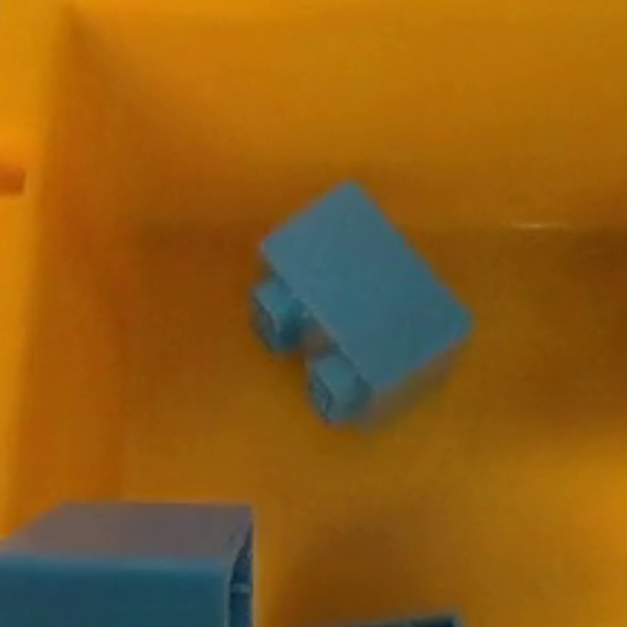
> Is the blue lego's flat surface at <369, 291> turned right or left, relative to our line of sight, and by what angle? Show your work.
Normal (right, down, forward): x=0.01, y=-0.26, z=-0.97
Result: 3° right
